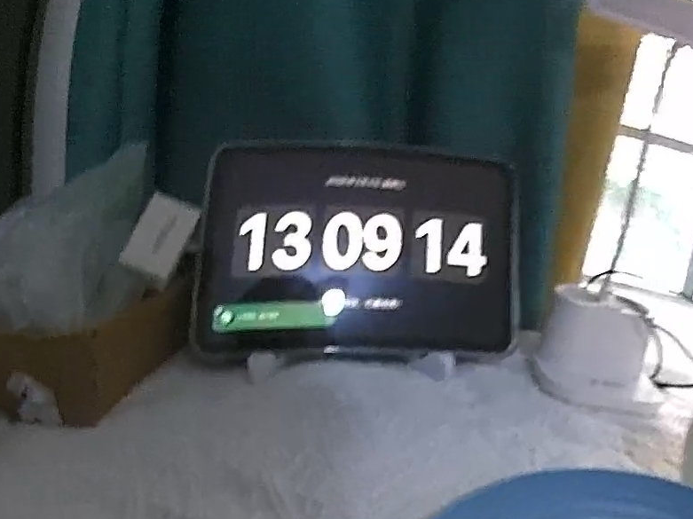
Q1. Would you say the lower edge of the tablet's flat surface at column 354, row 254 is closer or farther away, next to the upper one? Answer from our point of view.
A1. closer

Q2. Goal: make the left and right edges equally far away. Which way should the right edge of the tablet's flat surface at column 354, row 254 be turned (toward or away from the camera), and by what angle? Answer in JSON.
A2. {"turn": "toward", "degrees": 6}

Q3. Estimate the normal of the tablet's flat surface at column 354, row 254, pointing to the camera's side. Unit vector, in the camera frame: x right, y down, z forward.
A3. [0.09, -0.30, -0.95]

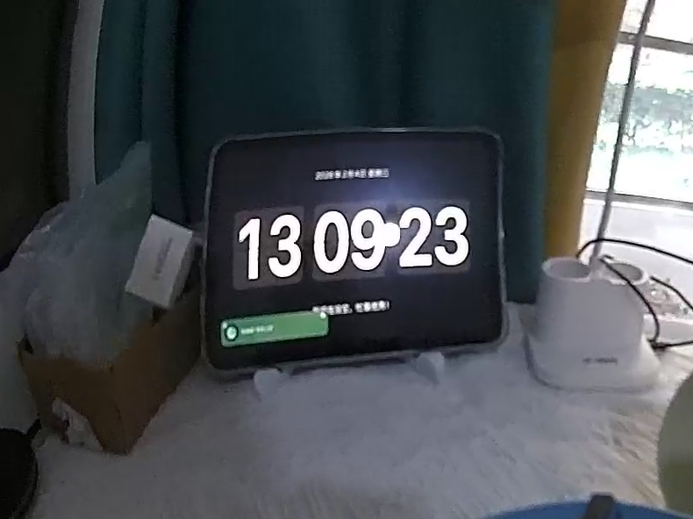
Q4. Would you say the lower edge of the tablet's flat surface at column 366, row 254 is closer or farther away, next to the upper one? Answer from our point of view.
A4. closer

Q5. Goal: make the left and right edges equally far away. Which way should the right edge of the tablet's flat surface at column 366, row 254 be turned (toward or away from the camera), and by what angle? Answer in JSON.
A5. {"turn": "away", "degrees": 1}

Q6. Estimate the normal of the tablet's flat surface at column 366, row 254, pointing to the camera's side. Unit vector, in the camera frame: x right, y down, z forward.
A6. [-0.05, -0.17, -0.98]

